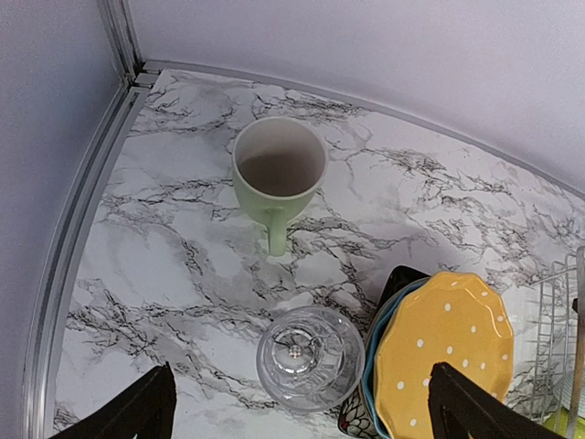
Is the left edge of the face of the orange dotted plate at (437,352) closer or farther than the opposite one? Closer
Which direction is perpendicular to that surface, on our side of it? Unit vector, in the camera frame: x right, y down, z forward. (0.27, -0.28, -0.92)
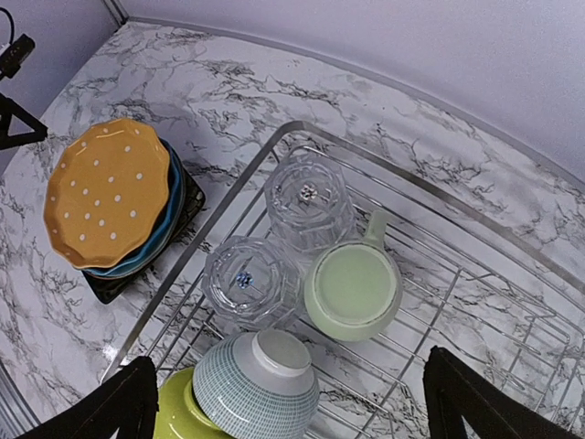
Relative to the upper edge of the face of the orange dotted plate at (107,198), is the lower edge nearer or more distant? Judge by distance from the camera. Nearer
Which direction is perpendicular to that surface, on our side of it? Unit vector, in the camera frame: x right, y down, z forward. (-0.04, -0.25, -0.97)
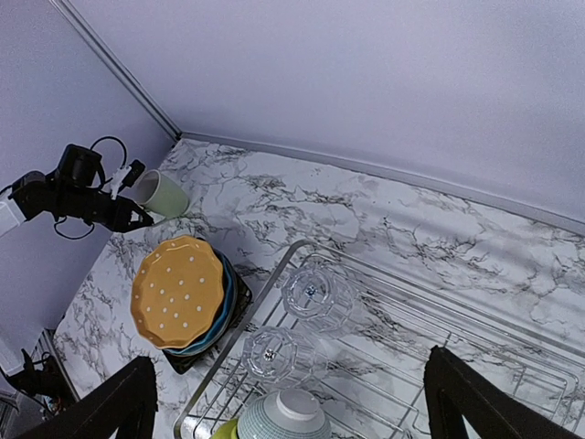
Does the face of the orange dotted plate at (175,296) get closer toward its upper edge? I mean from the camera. No
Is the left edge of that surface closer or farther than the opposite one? Farther
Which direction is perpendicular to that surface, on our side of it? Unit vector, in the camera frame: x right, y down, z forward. (-0.30, -0.44, -0.85)
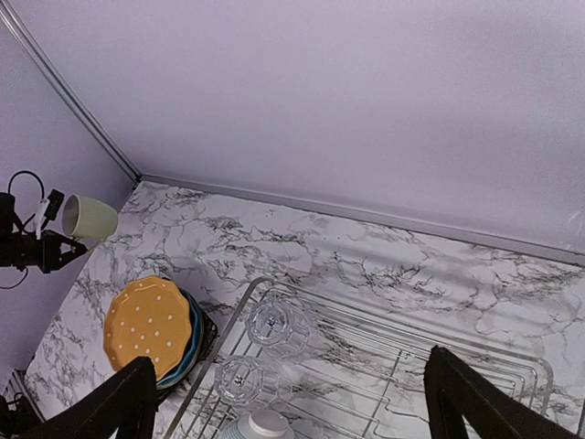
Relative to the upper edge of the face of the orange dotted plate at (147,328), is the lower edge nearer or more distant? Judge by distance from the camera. Nearer
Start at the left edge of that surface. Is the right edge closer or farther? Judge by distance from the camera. Closer
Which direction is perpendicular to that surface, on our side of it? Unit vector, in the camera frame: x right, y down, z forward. (-0.20, -0.52, -0.83)
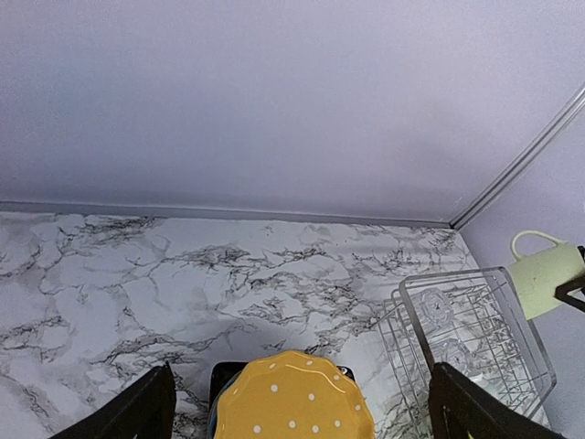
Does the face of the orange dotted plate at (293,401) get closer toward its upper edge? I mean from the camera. No
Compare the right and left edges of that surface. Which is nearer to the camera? Left
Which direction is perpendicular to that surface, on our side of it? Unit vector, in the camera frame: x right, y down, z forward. (0.52, -0.58, -0.62)
